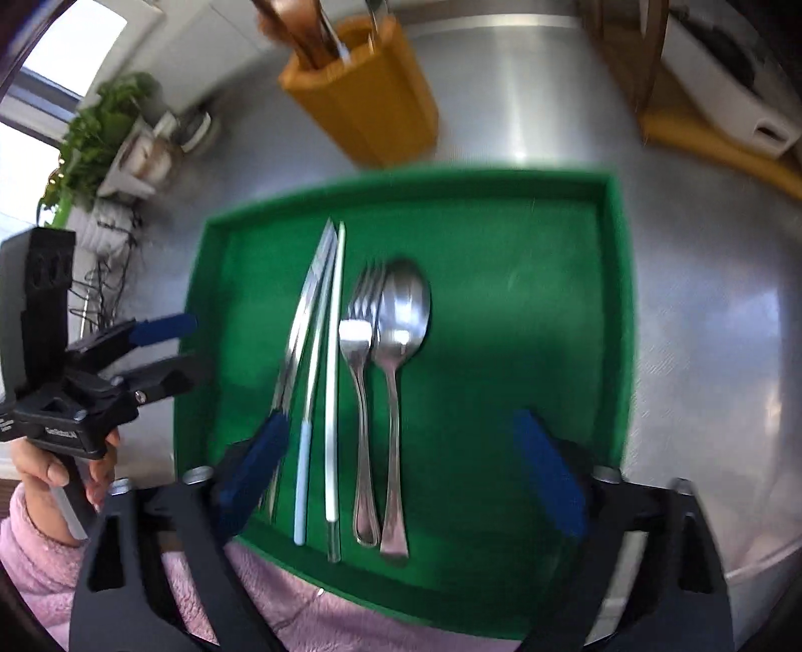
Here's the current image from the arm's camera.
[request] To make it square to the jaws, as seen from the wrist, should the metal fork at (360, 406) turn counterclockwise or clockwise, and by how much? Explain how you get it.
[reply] Ends: upper (358, 263); lower (369, 546)
Axis, lower to upper (right, down, forward): (-0.03, -1.00, 0.09)
Fingers: (0.00, -0.24, 0.97)
Result: Turn it 2 degrees CW.
